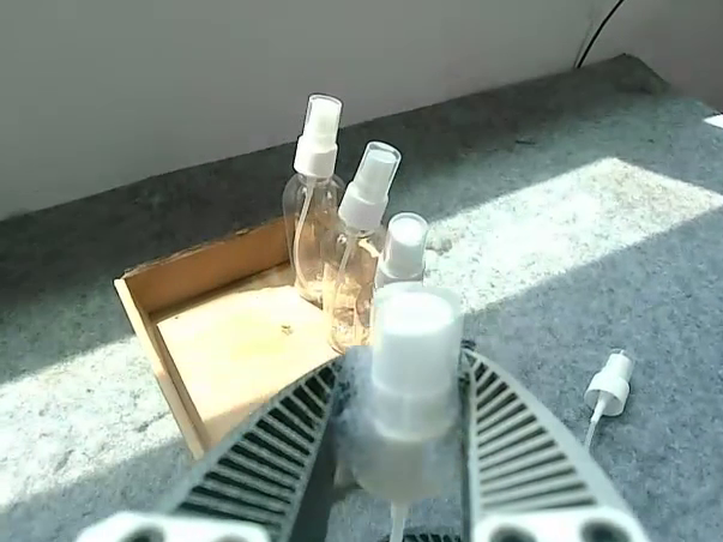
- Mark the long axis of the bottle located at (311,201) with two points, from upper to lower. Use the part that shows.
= (324,95) and (299,301)
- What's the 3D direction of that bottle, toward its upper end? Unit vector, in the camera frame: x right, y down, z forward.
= [0.16, -0.73, -0.66]
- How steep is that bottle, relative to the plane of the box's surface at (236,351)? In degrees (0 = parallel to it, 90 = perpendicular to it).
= 82°.
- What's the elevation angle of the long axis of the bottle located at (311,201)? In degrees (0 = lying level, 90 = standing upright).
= 81°.
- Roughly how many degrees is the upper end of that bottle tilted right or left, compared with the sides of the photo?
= Right by 7°.
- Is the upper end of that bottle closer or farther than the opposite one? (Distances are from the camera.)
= Closer.
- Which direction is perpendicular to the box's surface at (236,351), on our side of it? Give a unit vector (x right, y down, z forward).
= [0.06, -0.68, -0.73]
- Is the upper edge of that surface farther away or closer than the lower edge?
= Farther away.
